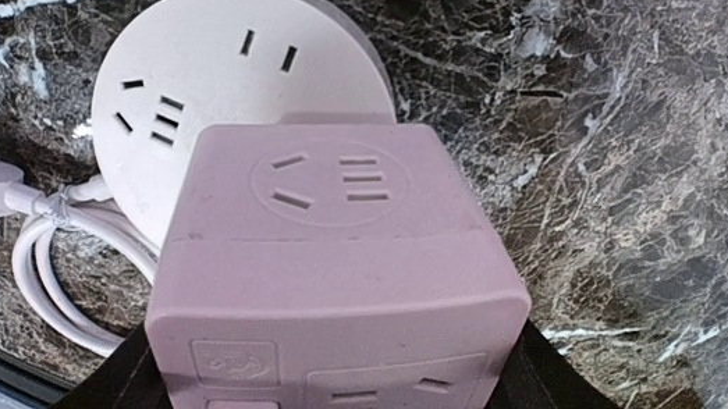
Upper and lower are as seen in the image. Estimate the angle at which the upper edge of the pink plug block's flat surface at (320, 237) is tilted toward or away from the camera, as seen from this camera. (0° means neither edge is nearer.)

47° away.

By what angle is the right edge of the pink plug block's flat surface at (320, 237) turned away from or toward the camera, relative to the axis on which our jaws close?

3° away.

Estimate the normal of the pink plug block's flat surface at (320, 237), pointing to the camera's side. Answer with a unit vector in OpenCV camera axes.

x=0.08, y=-0.77, z=-0.63

